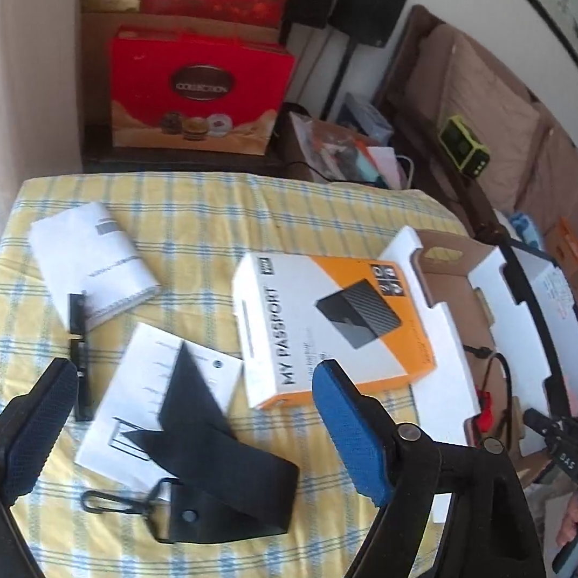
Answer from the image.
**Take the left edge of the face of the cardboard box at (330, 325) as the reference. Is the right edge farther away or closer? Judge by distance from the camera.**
farther away

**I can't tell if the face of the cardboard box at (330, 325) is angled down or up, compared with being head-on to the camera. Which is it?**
up

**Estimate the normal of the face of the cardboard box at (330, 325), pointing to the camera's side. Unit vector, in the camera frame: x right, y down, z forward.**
(0.38, -0.53, -0.76)

